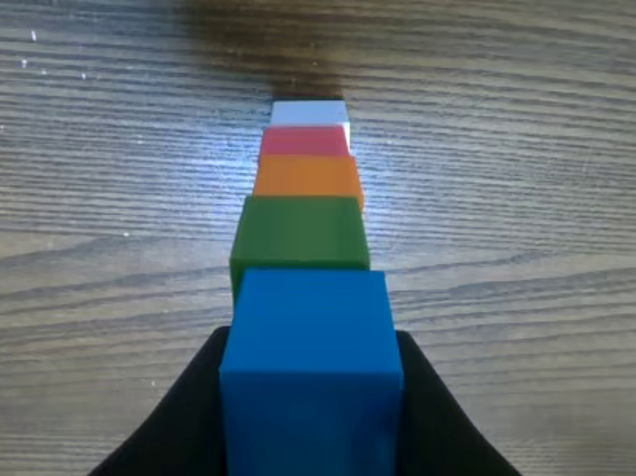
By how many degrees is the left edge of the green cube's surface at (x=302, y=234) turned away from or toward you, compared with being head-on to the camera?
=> 2° away.
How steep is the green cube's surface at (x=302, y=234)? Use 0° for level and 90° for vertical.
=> 83°.
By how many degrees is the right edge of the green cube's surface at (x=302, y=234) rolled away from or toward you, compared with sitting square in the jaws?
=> 2° toward.
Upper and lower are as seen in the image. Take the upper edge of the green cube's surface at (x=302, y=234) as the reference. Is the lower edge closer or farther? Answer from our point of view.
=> Closer.
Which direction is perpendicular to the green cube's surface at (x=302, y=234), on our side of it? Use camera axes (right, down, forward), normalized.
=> [0.00, -0.80, -0.60]
